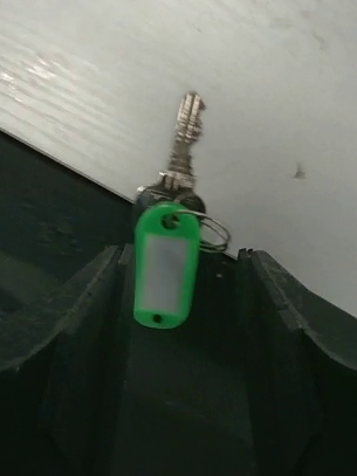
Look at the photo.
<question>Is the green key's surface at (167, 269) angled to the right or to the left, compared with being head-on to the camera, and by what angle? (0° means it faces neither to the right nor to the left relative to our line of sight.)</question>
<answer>2° left.</answer>
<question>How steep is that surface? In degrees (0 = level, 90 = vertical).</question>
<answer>2°.</answer>
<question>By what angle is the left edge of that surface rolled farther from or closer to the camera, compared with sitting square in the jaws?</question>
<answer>1° closer.</answer>
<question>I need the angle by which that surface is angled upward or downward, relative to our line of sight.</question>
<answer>25° down.</answer>
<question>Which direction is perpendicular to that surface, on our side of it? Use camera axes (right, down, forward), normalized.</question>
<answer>x=-0.01, y=0.36, z=-0.93</answer>
